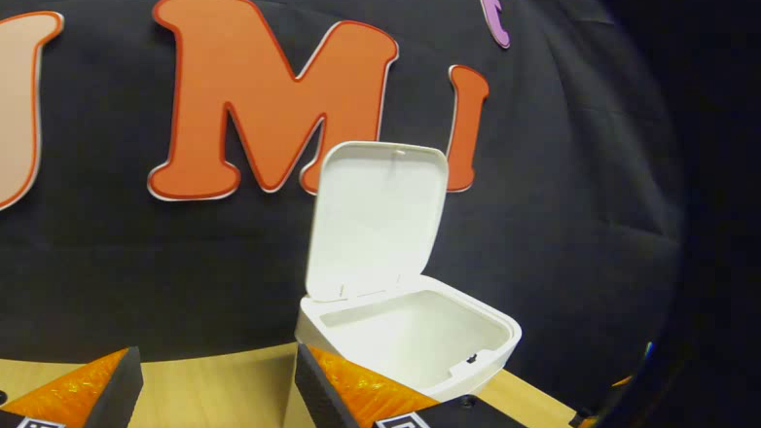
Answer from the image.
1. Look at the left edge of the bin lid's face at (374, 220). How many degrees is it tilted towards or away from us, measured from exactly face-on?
43° towards
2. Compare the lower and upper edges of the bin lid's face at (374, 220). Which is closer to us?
Upper
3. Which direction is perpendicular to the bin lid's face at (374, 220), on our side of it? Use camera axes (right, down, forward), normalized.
[0.66, 0.28, -0.69]
